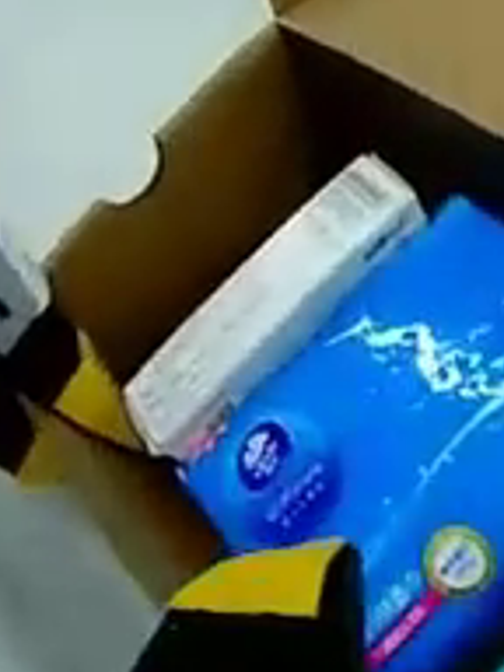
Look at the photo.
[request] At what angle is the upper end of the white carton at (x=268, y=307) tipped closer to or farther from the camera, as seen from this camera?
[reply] 1° closer to the camera
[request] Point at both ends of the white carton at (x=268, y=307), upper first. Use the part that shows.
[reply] (x=399, y=177) and (x=144, y=442)
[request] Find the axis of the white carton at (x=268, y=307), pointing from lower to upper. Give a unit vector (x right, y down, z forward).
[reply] (0.71, -0.71, -0.06)
